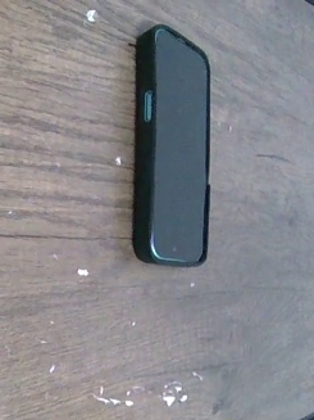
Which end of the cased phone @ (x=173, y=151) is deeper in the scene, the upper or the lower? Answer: upper
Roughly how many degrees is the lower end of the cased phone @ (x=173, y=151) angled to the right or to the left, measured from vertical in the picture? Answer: right by 1 deg
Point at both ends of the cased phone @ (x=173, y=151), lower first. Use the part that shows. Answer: (x=175, y=267) and (x=170, y=21)
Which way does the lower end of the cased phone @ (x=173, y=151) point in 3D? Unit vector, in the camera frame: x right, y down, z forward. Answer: x=0.06, y=0.99, z=-0.11
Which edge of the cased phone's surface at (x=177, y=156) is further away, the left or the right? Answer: right
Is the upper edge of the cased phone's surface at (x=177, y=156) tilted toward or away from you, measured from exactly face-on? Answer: away
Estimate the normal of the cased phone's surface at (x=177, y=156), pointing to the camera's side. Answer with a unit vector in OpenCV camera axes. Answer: x=0.87, y=-0.10, z=-0.49
